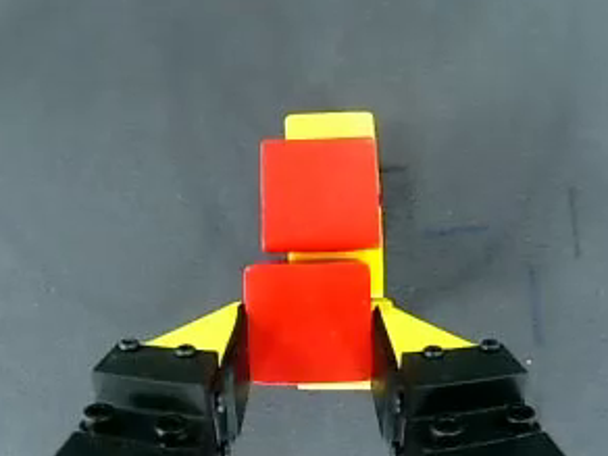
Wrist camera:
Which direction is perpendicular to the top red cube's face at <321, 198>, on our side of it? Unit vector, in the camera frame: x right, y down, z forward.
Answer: (-0.05, -0.07, -1.00)
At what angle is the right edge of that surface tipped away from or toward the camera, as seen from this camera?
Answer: 0 deg
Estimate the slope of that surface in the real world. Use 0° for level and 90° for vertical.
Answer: 0 deg
